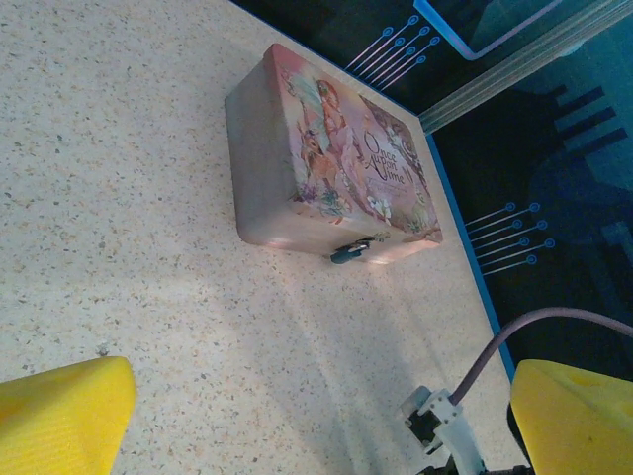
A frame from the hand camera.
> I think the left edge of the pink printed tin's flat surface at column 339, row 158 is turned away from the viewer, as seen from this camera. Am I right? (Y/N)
N
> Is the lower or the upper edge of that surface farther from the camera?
the upper edge
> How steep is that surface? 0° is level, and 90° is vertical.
0 deg
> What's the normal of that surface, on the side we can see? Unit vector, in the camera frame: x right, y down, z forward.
[0.70, -0.36, -0.62]
